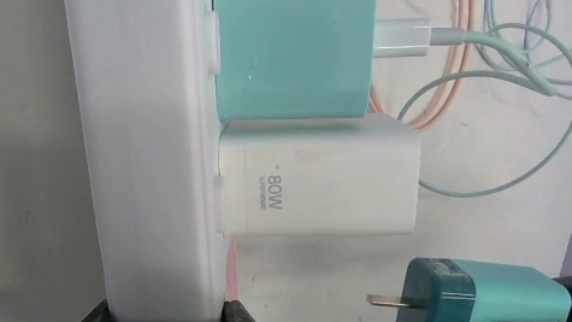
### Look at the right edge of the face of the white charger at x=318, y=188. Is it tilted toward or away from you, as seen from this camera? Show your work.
Normal (right, down, forward): x=0.18, y=0.16, z=-0.97
Result: Away from me.

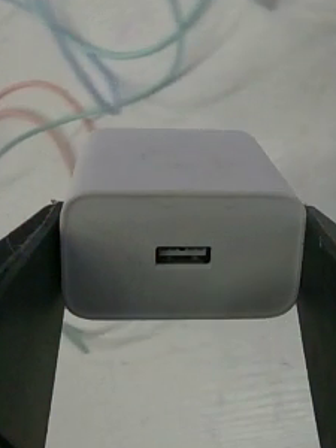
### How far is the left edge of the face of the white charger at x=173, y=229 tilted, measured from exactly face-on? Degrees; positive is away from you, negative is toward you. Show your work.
Normal (right, down, forward): x=-0.02, y=0.24, z=-0.97
Result: 1

